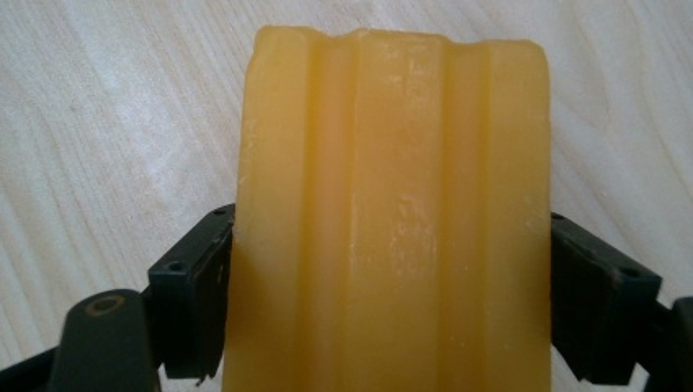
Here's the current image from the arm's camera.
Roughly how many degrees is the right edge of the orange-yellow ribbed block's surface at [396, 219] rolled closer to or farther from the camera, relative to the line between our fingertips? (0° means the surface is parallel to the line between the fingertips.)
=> Closer to the camera by 1°
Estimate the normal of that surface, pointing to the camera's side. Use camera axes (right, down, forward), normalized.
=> [0.00, -0.05, -1.00]
